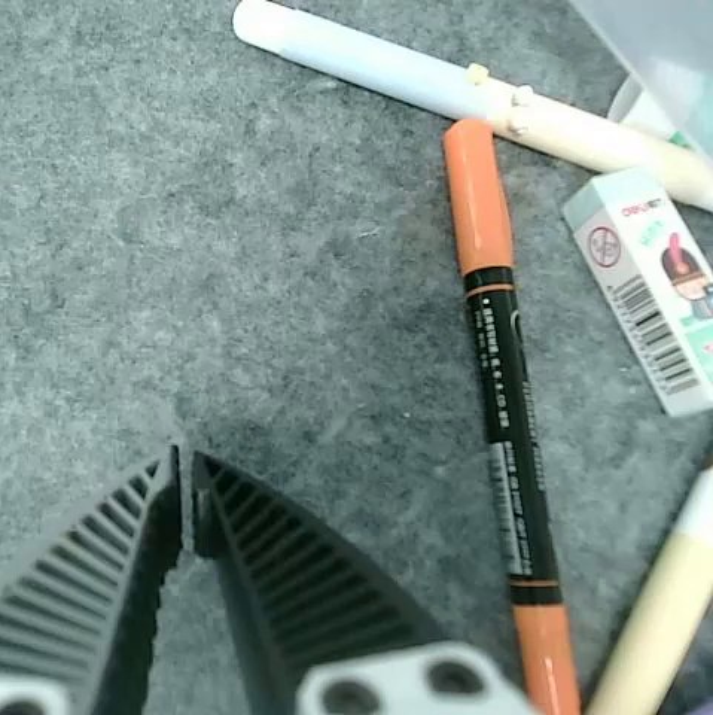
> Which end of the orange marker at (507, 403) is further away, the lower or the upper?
the upper end
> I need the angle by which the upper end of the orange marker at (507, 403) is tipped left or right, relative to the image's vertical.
8 degrees left
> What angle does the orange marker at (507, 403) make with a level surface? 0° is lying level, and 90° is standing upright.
2 degrees
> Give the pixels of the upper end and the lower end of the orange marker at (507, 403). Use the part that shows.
(467, 118) and (551, 714)
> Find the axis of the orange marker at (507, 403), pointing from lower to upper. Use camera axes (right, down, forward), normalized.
[-0.09, -0.97, 0.22]
